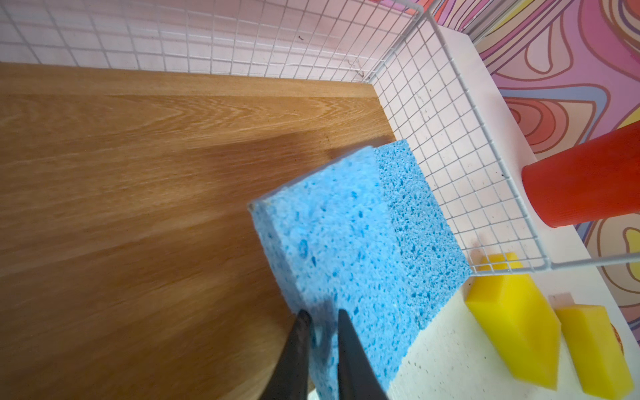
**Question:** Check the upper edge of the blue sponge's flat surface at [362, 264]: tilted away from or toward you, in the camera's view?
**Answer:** away from me

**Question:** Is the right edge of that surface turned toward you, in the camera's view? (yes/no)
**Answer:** no

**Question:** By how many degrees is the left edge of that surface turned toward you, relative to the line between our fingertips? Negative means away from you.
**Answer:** 40

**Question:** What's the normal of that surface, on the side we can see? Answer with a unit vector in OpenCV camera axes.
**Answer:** [0.65, -0.28, -0.71]

